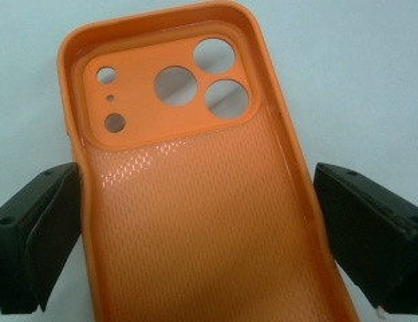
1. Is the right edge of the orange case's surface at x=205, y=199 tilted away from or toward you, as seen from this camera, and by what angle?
7° away from me.
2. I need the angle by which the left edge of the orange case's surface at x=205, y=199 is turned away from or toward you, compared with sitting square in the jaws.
1° away from me.
